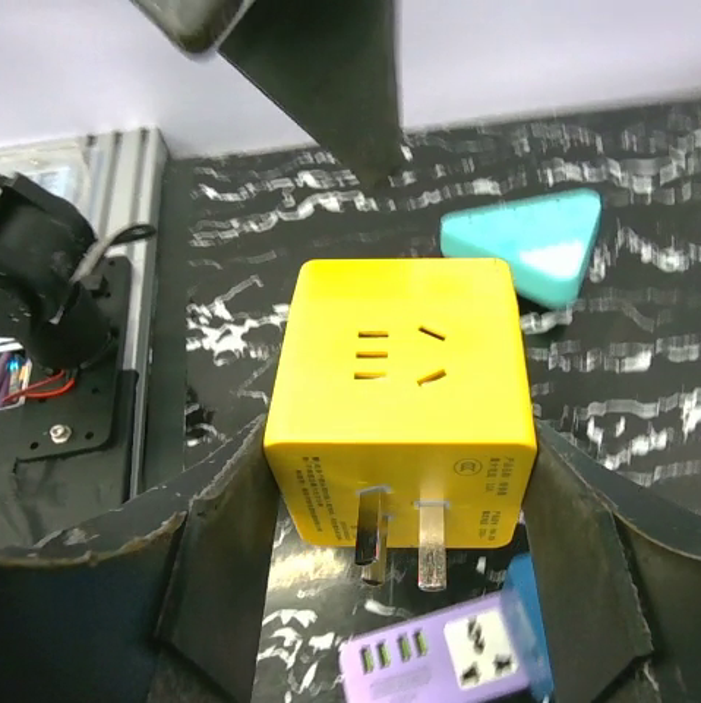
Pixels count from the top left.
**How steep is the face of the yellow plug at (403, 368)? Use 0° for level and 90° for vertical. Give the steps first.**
Normal (right, down, forward): [-0.10, -0.64, -0.76]
Up: [-0.10, -0.57, -0.81]
Result: 5°

